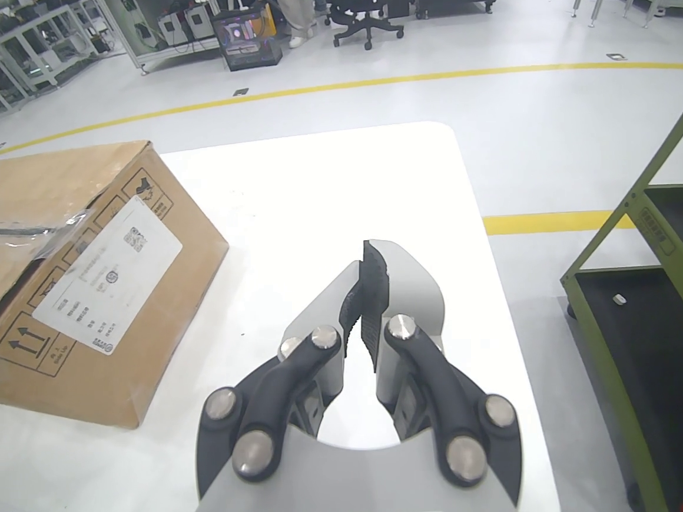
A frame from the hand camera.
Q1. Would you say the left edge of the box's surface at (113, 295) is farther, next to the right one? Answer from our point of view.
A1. No

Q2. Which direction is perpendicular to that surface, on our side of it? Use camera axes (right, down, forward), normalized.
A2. [0.95, 0.05, -0.29]

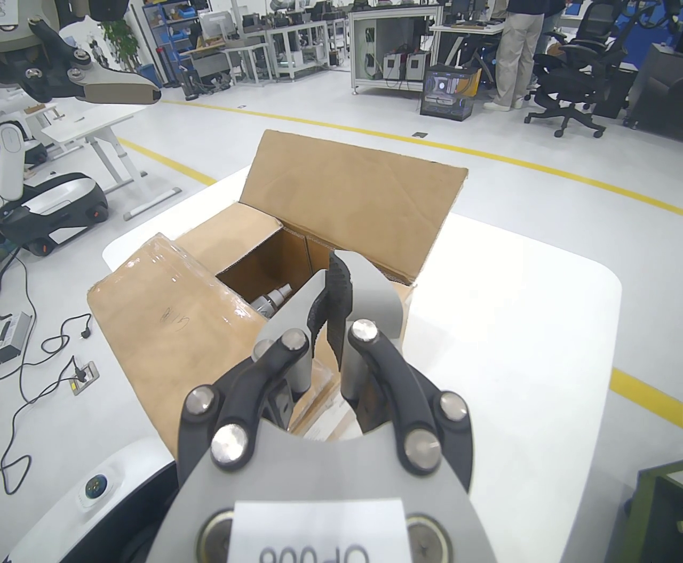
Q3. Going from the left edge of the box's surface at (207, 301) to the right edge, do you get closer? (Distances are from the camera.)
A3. Yes

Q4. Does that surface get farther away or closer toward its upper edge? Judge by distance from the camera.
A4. Farther away

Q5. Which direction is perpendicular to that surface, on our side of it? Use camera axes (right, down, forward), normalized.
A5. [-0.18, -0.53, -0.83]

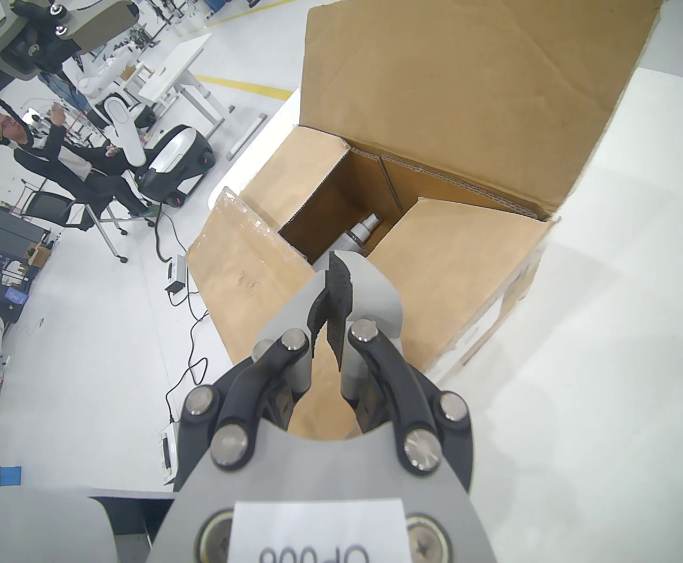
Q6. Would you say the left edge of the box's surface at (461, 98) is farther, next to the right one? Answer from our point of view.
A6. Yes

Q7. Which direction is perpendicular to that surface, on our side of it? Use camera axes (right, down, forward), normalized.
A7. [-0.78, 0.23, -0.58]

